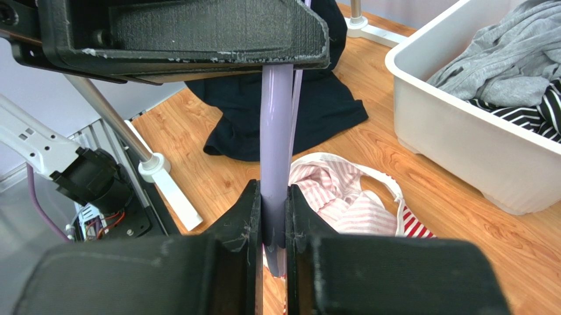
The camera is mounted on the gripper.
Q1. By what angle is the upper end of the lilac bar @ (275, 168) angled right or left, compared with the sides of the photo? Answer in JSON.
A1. {"direction": "right", "degrees": 2}

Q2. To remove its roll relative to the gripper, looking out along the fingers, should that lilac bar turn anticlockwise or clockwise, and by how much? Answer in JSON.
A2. {"turn": "anticlockwise", "degrees": 3}

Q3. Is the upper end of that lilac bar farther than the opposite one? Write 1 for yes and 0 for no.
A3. 0

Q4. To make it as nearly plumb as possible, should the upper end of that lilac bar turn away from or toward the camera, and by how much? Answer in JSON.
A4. {"turn": "toward", "degrees": 25}

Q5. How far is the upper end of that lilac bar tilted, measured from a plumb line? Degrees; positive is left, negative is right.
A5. -24

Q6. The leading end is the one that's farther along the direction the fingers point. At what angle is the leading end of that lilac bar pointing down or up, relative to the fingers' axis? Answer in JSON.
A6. {"direction": "up", "degrees": 63}

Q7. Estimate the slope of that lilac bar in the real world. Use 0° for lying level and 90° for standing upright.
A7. 57 degrees

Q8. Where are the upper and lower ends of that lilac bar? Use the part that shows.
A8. (278, 64) and (272, 276)

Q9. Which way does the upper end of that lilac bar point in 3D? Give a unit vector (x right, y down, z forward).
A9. (0.03, -0.92, -0.40)

